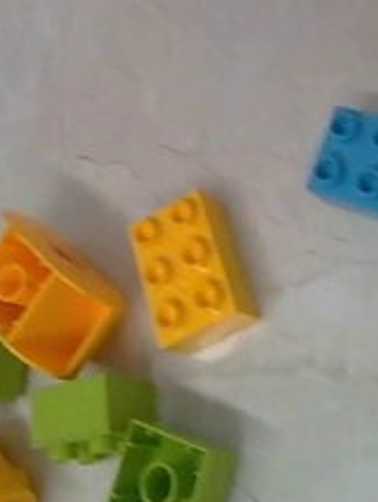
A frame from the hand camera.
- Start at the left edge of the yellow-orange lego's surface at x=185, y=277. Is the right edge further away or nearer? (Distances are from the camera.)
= nearer
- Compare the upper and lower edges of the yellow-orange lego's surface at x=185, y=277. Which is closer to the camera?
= lower
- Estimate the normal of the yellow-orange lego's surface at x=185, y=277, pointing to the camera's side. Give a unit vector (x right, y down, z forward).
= [-0.51, -0.21, -0.84]
